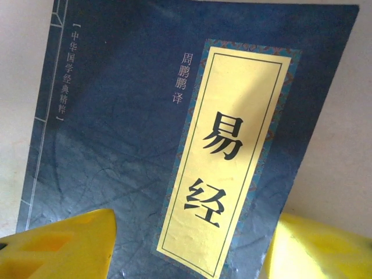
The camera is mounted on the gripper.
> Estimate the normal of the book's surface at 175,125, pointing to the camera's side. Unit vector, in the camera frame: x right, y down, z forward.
(-0.35, 0.06, -0.94)
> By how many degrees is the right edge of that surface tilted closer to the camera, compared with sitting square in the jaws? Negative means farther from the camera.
20
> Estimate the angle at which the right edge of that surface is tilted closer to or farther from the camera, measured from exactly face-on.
Closer by 23 degrees
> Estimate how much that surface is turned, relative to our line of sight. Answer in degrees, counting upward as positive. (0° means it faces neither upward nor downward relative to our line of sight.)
0
